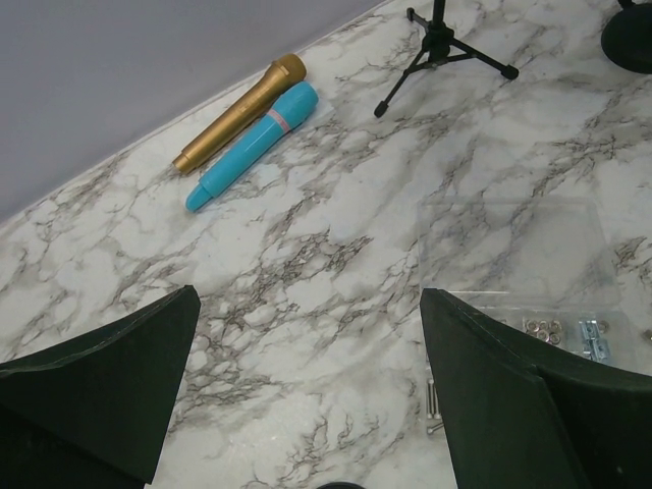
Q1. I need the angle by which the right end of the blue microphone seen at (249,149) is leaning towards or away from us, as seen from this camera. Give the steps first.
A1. Ends: right (313,89); left (186,208)
Axis, left to right (right, down, forward): x=0.72, y=-0.69, z=0.07
Result: 6 deg away

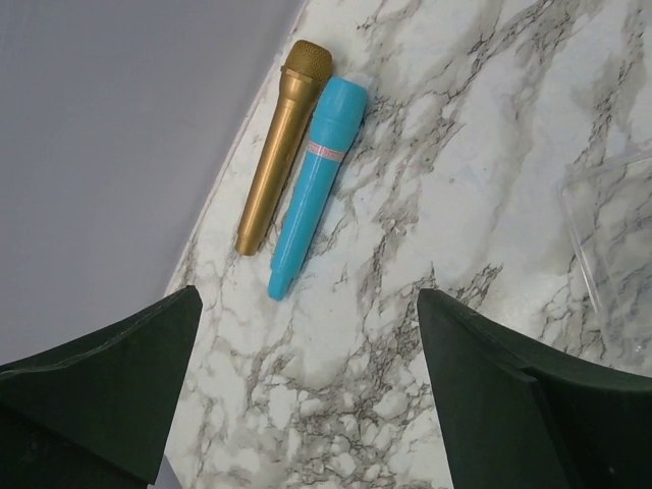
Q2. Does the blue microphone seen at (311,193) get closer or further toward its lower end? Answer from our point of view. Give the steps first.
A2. Ends: lower (274,299); upper (350,81)
Axis, upper to lower (right, down, forward): x=-0.33, y=0.88, z=0.32
Result: further

